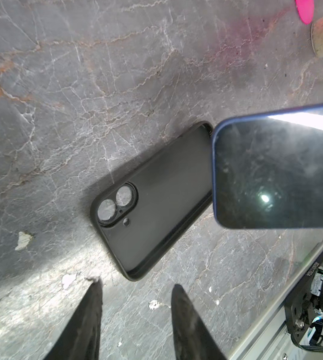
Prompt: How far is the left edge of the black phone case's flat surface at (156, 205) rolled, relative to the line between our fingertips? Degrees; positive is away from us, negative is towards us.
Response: -31

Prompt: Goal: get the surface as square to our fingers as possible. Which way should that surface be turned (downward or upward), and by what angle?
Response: Turn it down by 27°.

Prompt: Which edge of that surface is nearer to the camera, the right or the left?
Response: Left.

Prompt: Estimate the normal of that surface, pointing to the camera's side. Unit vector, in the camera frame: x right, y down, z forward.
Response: x=0.62, y=0.01, z=-0.78

